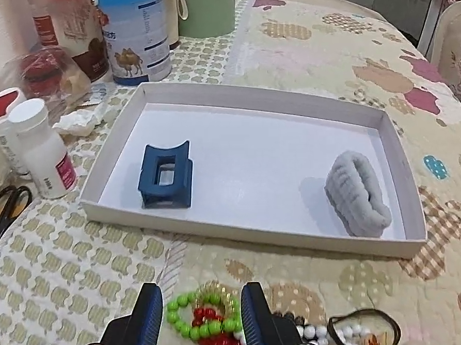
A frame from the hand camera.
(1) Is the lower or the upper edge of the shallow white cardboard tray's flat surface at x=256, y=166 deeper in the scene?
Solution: The upper edge.
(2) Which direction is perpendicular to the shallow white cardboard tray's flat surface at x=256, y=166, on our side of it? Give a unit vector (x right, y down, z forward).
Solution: (0.03, -0.68, -0.74)
